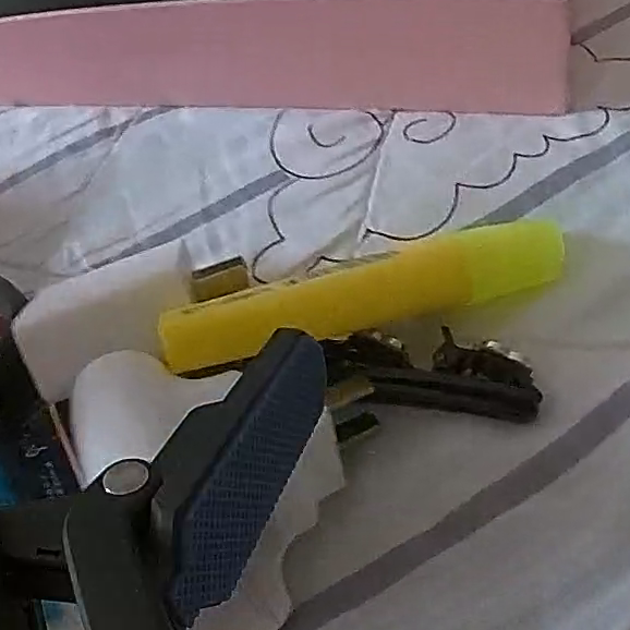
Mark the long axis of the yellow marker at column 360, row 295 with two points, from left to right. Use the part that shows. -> column 158, row 342 and column 563, row 242
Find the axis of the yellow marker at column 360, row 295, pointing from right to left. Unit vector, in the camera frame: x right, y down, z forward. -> (-0.96, 0.24, -0.16)
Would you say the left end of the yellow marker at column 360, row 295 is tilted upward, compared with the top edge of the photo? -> No
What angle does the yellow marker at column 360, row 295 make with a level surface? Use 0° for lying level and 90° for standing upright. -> 13 degrees
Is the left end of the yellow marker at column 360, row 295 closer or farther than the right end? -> Closer
